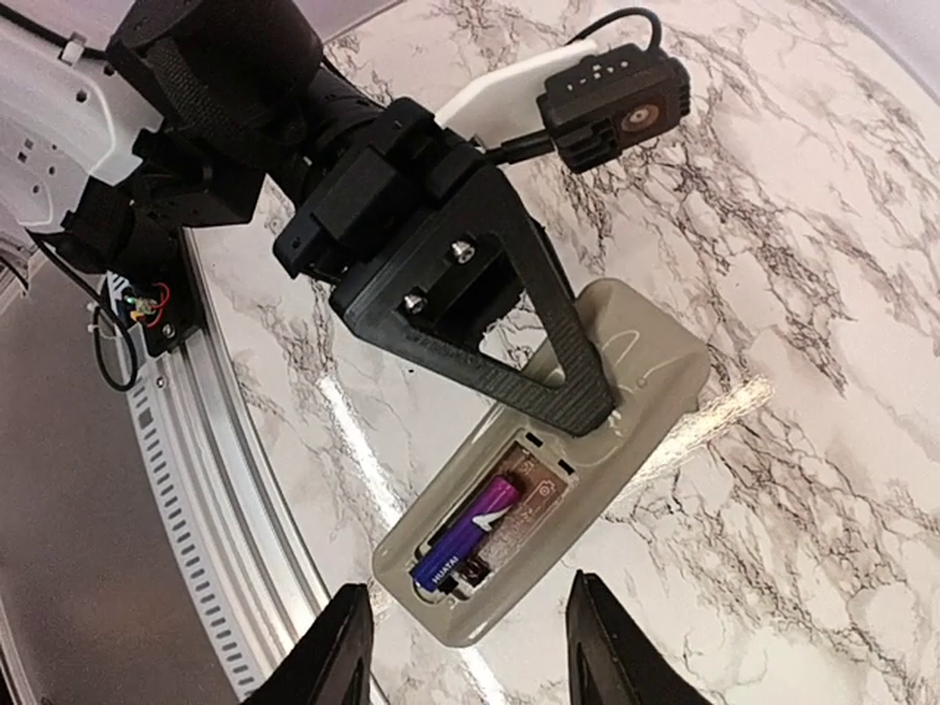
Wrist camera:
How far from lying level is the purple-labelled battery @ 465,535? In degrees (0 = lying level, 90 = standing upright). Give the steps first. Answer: Ends: upper 511,485; lower 418,583
Axis, lower to upper (right, down, forward): (0.66, -0.75, 0.05)
Up: (-0.20, -0.24, -0.95)
Result: 0 deg
